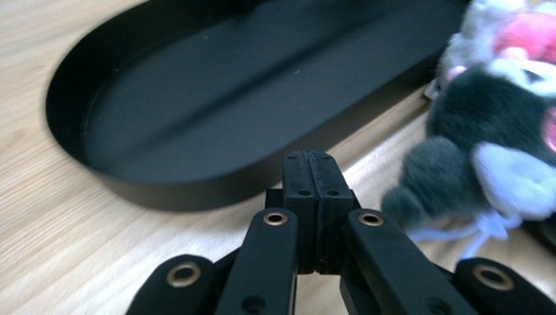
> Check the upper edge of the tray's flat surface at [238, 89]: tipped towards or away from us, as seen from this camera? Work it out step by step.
Normal (right, down, forward): (-0.05, -0.54, -0.84)
Result: Away from us
